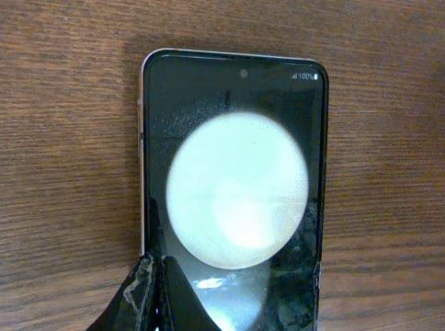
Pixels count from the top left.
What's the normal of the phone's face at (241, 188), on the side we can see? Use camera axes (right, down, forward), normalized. [0.42, 0.10, -0.90]
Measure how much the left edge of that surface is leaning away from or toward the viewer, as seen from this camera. toward the viewer by 29 degrees
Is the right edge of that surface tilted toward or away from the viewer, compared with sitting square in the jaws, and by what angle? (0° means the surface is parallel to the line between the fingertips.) away from the viewer by 14 degrees
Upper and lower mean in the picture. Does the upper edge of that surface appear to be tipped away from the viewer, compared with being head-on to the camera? no
